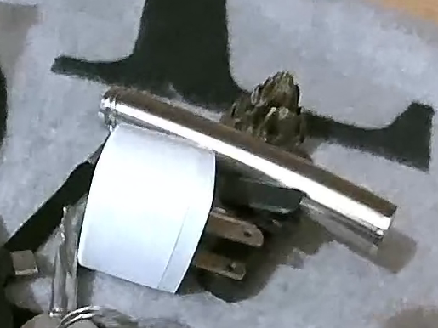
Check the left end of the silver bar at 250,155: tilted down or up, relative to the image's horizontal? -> Up
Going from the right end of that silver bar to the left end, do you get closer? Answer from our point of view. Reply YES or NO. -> NO
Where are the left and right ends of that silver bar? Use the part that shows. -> 105,92 and 388,229
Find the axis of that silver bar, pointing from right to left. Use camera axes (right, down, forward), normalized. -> [-0.85, -0.40, 0.35]
